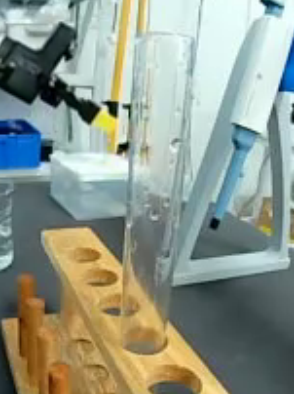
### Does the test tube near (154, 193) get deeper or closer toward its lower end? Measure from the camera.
deeper

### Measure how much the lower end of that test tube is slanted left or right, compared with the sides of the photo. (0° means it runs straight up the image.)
left by 5°

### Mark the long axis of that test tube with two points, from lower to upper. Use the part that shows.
(137, 353) and (167, 33)

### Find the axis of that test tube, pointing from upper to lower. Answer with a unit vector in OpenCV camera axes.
(-0.09, 0.96, 0.27)

